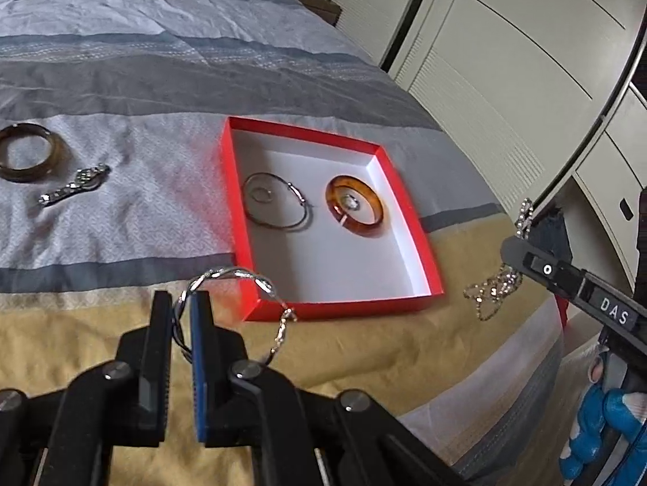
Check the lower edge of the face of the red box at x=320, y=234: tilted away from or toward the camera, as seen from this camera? Toward
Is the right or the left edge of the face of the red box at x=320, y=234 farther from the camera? Right
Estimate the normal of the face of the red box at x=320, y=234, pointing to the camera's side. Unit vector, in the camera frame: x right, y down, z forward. [0.48, -0.52, -0.71]
